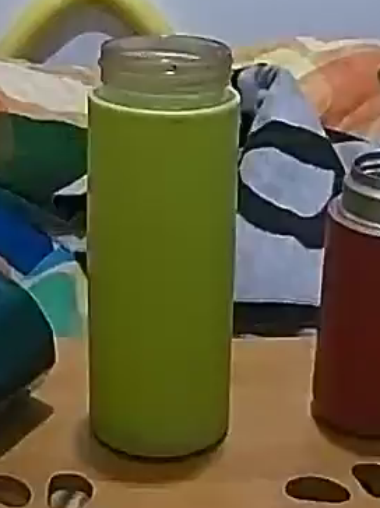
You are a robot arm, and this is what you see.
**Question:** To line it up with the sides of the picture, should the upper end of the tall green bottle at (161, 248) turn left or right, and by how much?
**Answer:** 0°

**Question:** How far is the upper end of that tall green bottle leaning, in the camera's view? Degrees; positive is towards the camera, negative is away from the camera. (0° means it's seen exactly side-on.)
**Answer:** 22

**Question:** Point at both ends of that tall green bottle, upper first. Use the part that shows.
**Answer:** (162, 36) and (162, 458)

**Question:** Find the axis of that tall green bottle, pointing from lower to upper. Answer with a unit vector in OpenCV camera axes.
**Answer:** x=0.01, y=-0.93, z=-0.36

